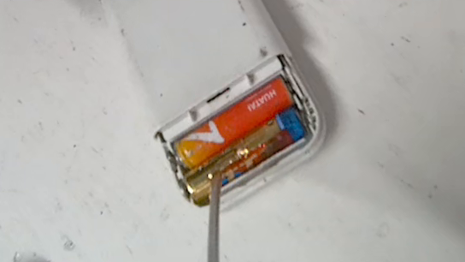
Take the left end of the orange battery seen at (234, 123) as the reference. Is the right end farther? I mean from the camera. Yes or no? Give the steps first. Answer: Ends: right (288, 89); left (179, 158)
Axis, left to right (right, down, forward): [0.85, -0.50, -0.15]
Result: no
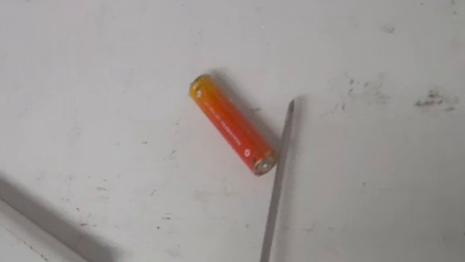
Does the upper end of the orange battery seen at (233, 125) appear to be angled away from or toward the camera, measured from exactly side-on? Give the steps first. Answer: Ends: upper (194, 79); lower (271, 169)
Axis, lower to upper (right, down, forward): [-0.58, -0.63, 0.51]
Result: away from the camera
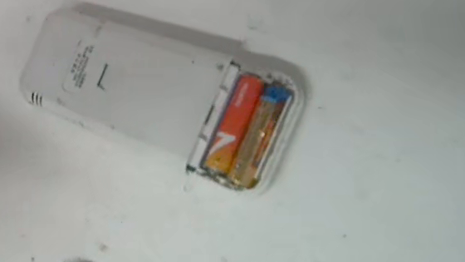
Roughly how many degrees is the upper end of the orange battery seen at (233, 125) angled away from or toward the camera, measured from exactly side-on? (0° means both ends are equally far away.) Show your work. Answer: Ends: upper (253, 75); lower (214, 173)
Axis, lower to upper (right, down, forward): [0.36, -0.93, 0.09]
Result: away from the camera by 6°
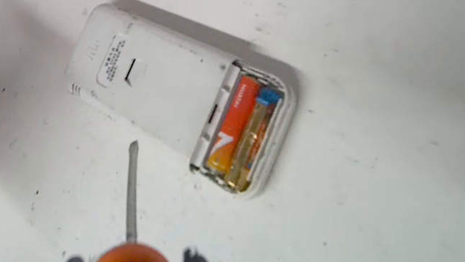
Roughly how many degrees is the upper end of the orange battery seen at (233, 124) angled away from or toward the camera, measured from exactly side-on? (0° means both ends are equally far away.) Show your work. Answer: Ends: upper (252, 77); lower (214, 172)
Axis, lower to upper (right, down, forward): [0.41, -0.91, -0.06]
Result: toward the camera by 3°
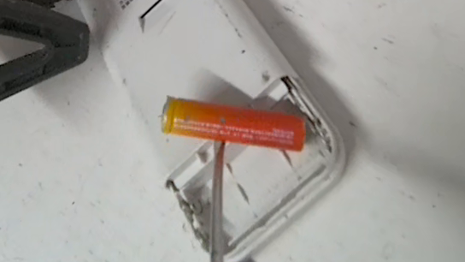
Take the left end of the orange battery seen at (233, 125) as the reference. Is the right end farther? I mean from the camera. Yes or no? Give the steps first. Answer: Ends: right (305, 136); left (162, 114)
Axis, left to right (right, down, forward): [0.98, 0.14, -0.14]
Result: no
